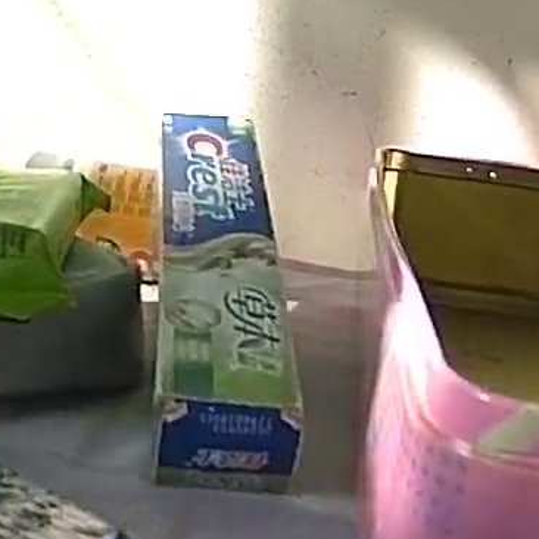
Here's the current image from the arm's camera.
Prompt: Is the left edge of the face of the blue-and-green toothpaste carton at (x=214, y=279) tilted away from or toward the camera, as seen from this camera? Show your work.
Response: Normal (right, down, forward): x=0.13, y=-0.87, z=-0.48
Result: Toward the camera.

